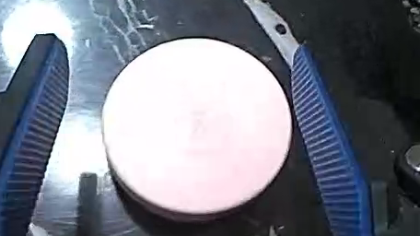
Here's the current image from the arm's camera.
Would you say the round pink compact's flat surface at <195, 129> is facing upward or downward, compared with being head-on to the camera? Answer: upward
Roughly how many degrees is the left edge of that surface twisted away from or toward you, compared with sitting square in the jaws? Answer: 1° toward me
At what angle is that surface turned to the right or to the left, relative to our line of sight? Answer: 4° to the right
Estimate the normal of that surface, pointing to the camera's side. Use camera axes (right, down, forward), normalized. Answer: x=0.09, y=-0.29, z=-0.95
